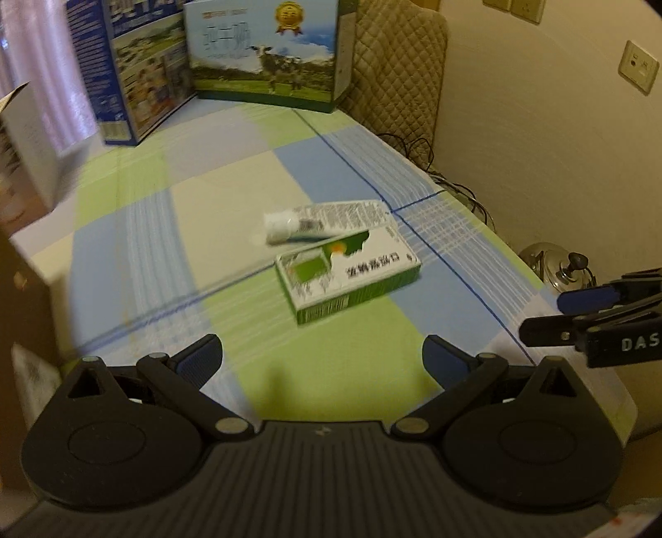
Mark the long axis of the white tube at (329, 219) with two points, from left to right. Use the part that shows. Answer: (265, 229) and (393, 210)
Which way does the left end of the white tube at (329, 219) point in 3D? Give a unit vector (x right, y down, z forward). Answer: (-0.88, 0.20, -0.44)
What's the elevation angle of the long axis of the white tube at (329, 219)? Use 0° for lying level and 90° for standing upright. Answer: 11 degrees
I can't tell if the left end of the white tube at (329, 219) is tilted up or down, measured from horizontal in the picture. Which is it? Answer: down
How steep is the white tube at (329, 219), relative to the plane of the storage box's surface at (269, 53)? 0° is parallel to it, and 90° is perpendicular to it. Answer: 41 degrees
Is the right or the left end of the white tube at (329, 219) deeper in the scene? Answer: right
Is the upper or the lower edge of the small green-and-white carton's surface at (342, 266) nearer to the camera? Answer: lower
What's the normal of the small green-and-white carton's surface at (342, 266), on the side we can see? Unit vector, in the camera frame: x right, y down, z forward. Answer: (0.05, -0.58, -0.81)
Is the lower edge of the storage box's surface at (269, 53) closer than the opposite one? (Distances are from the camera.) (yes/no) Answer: no
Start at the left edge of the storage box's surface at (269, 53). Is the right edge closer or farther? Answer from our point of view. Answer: closer
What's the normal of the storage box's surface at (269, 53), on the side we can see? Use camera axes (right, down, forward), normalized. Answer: (-0.29, 0.76, -0.58)
